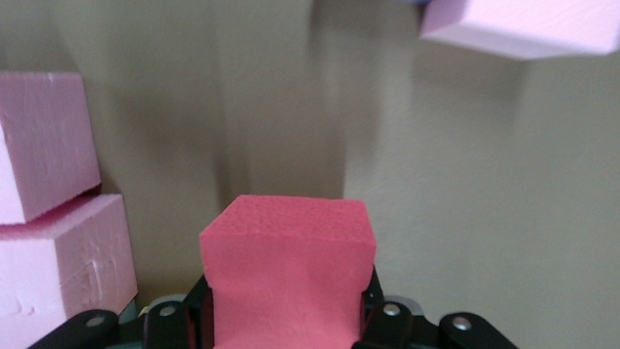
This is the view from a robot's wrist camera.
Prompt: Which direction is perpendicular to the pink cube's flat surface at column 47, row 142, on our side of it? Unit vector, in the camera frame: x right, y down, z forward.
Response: x=1.00, y=-0.07, z=-0.03

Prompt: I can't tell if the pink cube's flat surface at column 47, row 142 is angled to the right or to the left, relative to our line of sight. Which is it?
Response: right

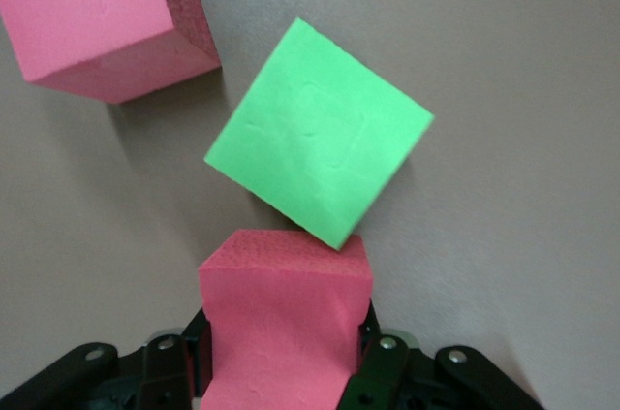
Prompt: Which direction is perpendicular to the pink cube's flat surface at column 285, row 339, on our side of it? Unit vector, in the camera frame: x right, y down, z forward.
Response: x=-0.03, y=0.18, z=-0.98

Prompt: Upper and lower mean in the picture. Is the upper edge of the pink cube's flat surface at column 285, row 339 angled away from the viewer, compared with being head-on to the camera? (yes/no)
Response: no

